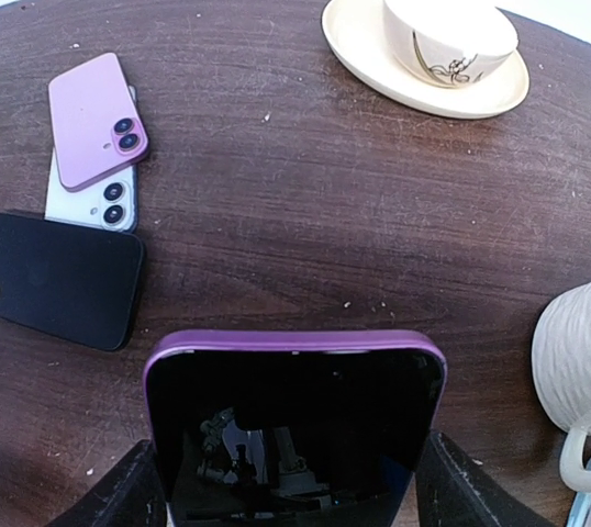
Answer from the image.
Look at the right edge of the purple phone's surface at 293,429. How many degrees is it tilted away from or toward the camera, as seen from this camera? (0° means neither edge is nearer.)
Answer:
Away from the camera by 8 degrees.
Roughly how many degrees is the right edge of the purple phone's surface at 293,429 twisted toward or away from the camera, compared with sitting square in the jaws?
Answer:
Away from the camera by 5 degrees.
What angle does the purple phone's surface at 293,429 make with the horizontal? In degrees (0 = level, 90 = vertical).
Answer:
38 degrees.
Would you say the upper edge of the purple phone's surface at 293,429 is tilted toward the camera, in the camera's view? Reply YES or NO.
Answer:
YES
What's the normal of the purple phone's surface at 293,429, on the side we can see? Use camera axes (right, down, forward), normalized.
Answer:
[0.11, 0.27, -0.96]
